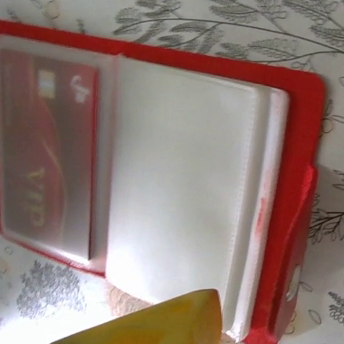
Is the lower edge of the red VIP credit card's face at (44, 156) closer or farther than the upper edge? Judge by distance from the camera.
farther
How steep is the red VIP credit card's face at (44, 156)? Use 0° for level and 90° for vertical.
1 deg
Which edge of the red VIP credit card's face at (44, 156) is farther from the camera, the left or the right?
left
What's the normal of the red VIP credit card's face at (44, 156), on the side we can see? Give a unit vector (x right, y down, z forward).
(-0.63, 0.16, -0.76)
